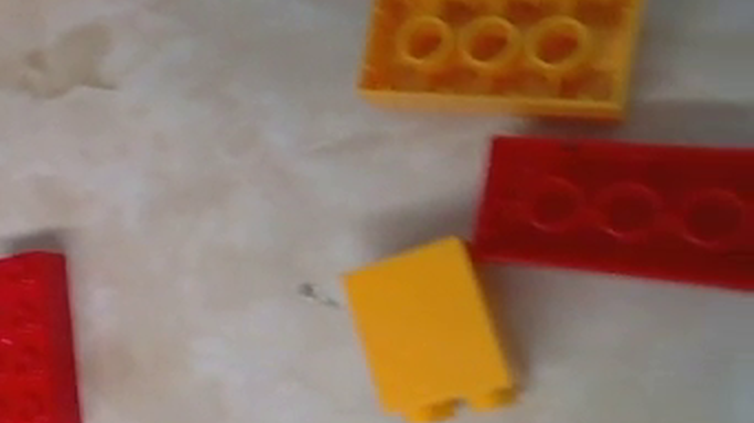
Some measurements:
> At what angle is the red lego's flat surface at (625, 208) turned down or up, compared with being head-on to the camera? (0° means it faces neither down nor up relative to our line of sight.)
7 deg up
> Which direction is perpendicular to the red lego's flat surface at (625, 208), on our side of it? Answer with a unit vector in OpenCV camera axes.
[-0.30, -0.12, -0.95]
